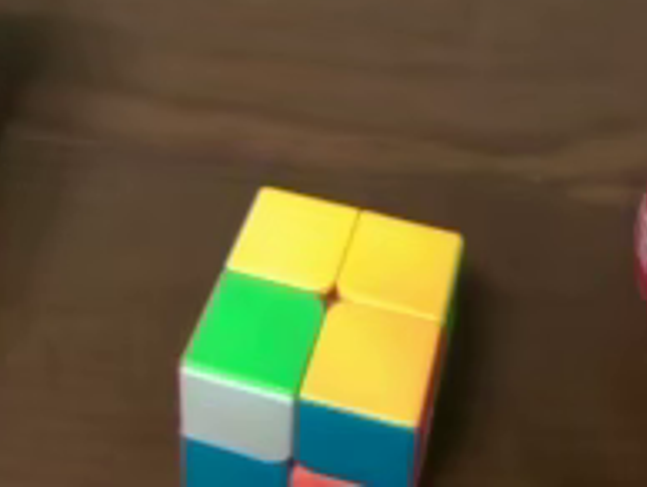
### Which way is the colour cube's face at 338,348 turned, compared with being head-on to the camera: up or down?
up

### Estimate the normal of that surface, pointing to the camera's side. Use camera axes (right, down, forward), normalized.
[0.02, -0.65, -0.76]

